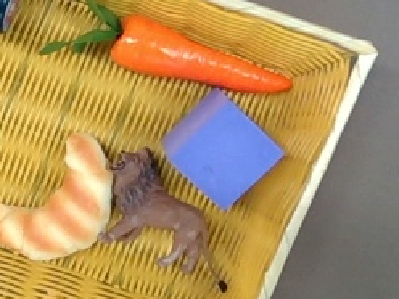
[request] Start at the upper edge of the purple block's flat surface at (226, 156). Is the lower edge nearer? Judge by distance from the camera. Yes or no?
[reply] no
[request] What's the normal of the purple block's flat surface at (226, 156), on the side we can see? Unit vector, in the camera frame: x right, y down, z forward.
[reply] [0.07, 0.17, -0.98]
